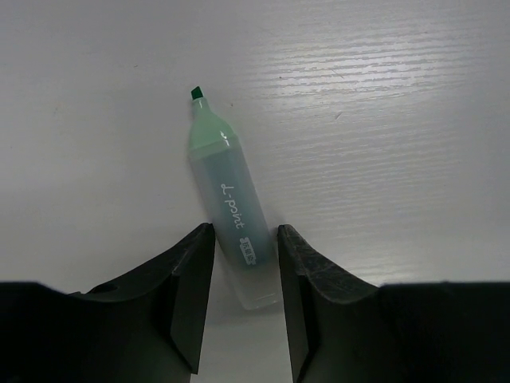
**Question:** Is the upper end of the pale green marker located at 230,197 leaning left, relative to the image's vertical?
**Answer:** Yes.

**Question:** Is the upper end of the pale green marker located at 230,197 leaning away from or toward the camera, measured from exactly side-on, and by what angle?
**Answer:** Away by 1 degree.

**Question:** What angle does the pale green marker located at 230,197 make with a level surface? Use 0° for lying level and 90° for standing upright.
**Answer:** 3 degrees.

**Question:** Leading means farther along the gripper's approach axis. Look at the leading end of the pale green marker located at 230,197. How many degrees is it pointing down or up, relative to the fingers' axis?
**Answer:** Up by 40 degrees.

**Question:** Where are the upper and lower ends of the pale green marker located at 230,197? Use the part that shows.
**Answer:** 195,87 and 266,305

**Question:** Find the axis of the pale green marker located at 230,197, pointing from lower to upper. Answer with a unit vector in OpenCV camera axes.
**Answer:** (-0.31, -0.95, 0.01)

